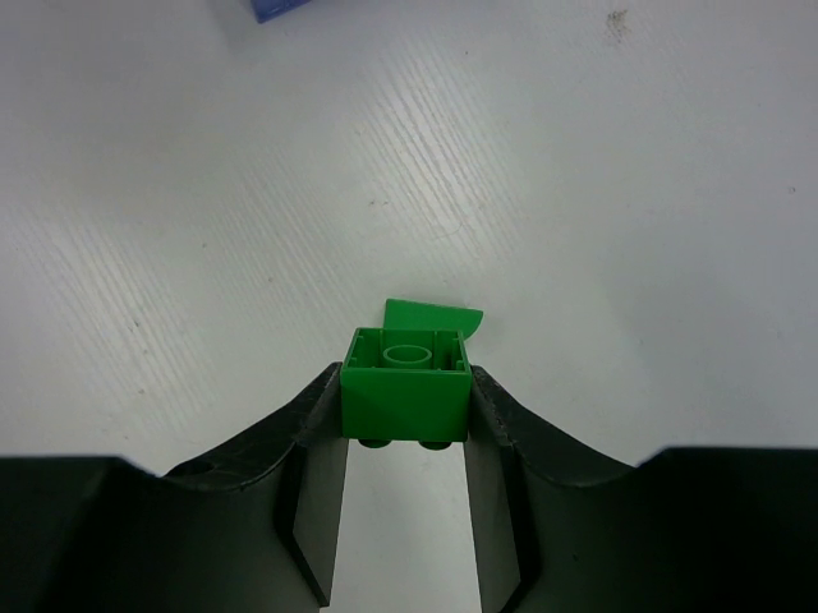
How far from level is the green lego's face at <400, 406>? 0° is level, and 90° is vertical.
19 degrees.

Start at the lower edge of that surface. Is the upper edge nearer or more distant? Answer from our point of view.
Nearer.

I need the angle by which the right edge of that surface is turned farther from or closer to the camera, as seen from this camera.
3 degrees closer.

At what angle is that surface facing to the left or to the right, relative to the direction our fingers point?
2 degrees left.

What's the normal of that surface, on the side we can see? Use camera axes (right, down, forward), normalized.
(-0.03, 0.26, -0.96)

